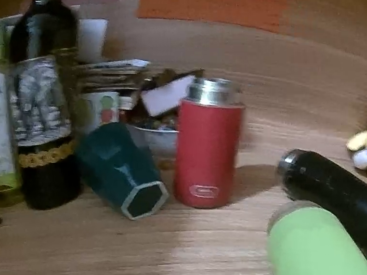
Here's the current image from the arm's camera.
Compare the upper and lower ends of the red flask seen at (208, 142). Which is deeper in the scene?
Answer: the lower end
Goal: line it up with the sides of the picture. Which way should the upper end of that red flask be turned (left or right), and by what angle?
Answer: turn it left by 9 deg
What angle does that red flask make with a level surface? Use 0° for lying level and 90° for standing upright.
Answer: 88 deg
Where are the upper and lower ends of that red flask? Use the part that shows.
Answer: (220, 79) and (199, 207)
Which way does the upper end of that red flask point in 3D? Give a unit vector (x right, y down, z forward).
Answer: (0.09, -0.96, -0.26)
